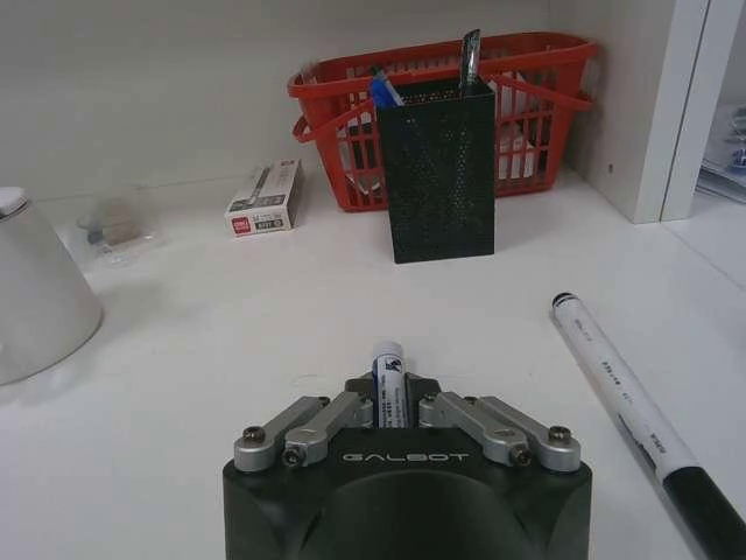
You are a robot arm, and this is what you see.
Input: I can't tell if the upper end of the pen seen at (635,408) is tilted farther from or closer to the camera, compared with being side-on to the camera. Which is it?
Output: Farther.
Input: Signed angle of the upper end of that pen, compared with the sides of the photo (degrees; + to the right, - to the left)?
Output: -35
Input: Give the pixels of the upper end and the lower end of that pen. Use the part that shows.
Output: (557,295) and (741,559)
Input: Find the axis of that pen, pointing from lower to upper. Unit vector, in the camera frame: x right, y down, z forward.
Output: (-0.03, -0.51, 0.86)
